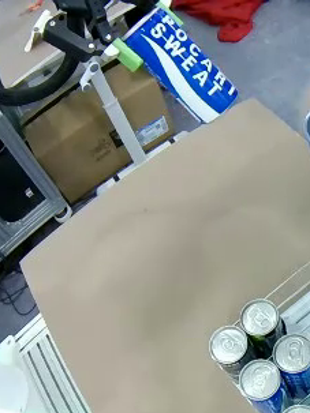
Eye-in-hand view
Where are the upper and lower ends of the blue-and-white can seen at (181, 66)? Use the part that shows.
(140, 20) and (222, 112)
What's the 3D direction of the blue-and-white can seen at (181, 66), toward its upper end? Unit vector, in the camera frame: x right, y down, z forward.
x=-0.70, y=-0.63, z=-0.33
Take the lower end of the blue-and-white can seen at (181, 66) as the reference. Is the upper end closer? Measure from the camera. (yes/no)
yes
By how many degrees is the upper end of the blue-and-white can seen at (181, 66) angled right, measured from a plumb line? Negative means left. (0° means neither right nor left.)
-24
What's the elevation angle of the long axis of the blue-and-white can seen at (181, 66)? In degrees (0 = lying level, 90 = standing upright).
59°
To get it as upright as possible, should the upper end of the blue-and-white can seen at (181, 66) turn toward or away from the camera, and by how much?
turn it 22° toward the camera
